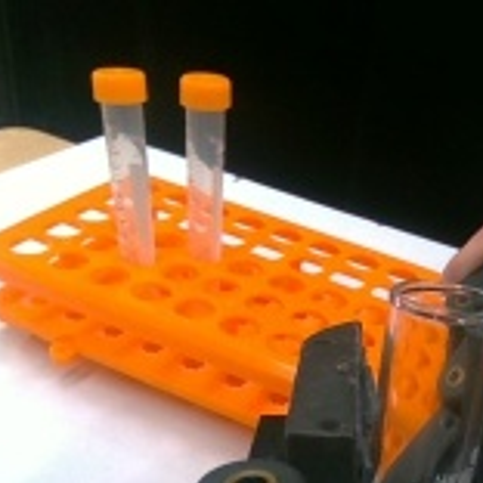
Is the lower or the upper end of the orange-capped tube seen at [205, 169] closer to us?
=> Upper
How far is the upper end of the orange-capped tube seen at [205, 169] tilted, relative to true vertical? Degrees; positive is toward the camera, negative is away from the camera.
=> -4
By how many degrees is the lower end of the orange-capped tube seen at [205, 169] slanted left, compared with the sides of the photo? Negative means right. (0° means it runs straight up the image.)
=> 0
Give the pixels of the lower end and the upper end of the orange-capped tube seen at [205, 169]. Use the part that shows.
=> [205, 258] and [206, 74]
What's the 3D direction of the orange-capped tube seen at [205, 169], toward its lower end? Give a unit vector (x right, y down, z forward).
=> (-0.05, 0.91, 0.41)
